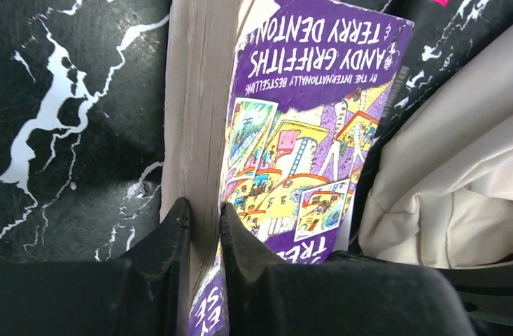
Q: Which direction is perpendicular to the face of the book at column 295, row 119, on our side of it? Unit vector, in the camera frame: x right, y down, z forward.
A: [0.58, 0.38, -0.72]
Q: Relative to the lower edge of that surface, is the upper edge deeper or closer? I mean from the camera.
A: Closer
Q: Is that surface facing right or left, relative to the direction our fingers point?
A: Right
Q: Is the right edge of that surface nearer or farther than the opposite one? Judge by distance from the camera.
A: Farther
